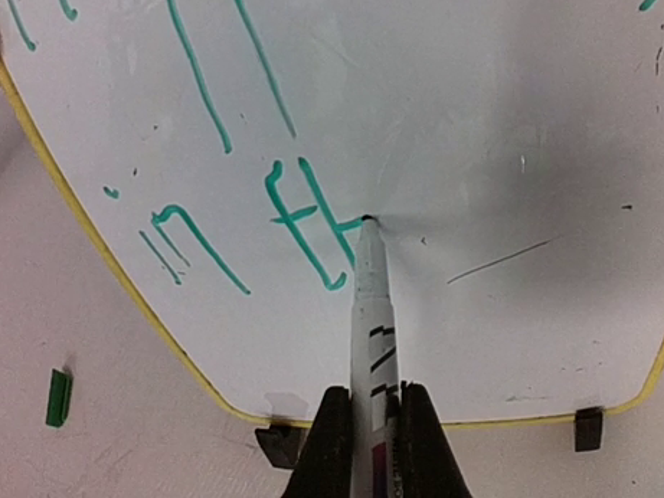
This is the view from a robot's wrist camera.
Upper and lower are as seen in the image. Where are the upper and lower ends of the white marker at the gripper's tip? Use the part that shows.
(371, 216) and (375, 497)
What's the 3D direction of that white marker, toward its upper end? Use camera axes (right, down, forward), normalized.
[0.06, -0.63, 0.77]
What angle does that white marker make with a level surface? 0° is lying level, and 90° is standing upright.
26 degrees
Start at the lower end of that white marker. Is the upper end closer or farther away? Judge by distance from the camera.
Farther away
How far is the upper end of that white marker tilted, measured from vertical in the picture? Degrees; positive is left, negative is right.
1
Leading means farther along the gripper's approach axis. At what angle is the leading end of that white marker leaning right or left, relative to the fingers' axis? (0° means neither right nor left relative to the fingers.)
1 degree left
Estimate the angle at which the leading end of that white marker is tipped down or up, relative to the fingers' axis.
2 degrees up
